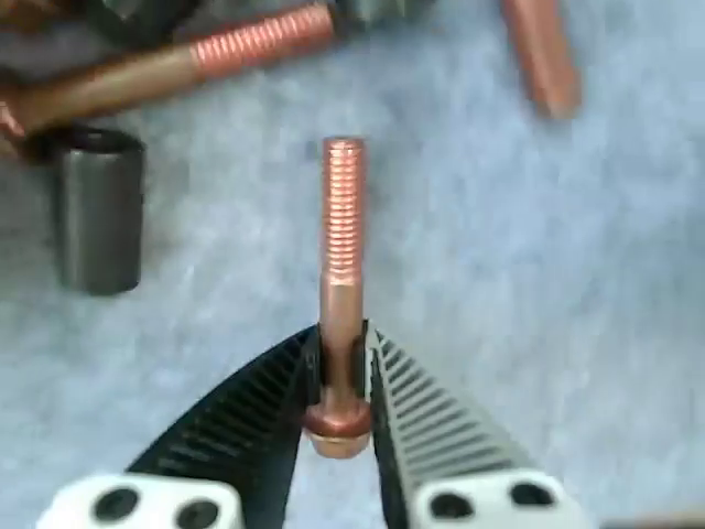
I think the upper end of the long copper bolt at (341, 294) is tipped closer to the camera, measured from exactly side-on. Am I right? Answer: yes
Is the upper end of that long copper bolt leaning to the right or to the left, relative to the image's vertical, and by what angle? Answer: right by 2°
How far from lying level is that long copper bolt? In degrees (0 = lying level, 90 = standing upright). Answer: 7°
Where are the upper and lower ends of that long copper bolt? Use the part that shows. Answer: (345, 138) and (336, 457)
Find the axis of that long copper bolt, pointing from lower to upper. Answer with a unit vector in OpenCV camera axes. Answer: (0.03, -0.93, -0.35)
